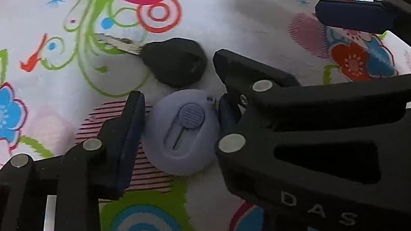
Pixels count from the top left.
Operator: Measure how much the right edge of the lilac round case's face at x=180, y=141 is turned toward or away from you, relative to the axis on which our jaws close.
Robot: 6° toward me
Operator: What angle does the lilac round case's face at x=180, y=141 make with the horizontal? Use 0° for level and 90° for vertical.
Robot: 8°
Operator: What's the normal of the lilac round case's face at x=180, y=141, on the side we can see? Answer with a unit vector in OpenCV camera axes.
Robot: x=0.01, y=-0.15, z=-0.99
